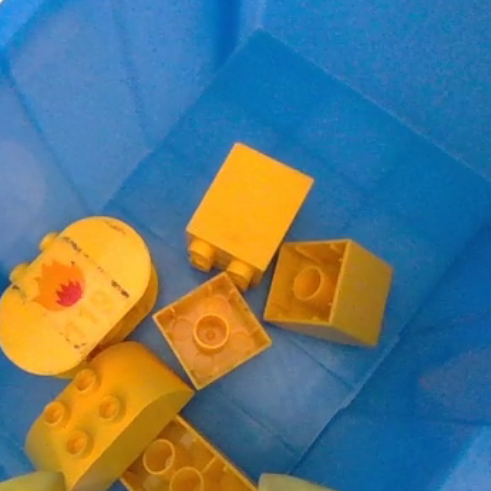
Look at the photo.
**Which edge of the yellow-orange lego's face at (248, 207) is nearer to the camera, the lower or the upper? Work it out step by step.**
Normal (right, down, forward): [0.06, -0.23, -0.97]
Result: Lower.

